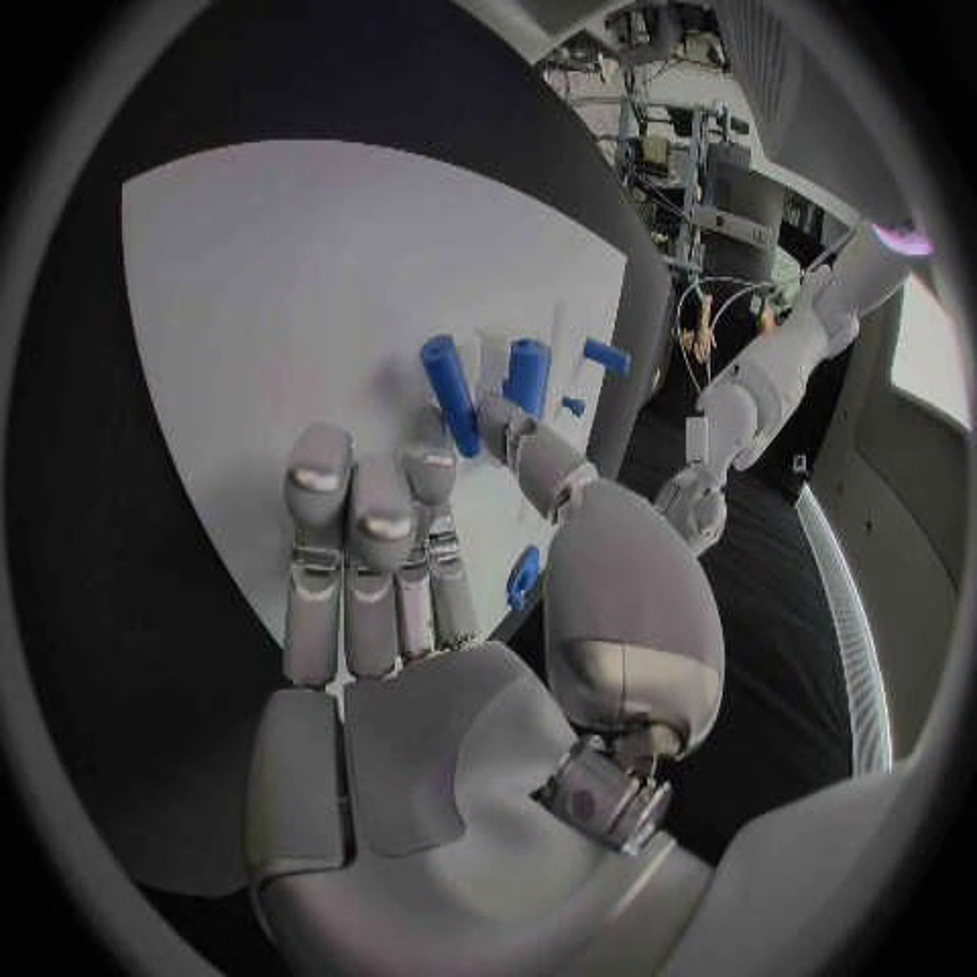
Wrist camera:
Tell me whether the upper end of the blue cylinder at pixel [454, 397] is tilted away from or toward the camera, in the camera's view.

Toward

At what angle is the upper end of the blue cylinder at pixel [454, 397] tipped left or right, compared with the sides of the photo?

Left by 20°

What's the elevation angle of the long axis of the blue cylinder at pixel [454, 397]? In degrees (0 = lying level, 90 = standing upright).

1°

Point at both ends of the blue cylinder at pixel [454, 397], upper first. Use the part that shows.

[433, 338] and [475, 455]

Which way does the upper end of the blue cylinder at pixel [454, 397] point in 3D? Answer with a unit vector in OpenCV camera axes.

(-0.23, -0.50, -0.84)

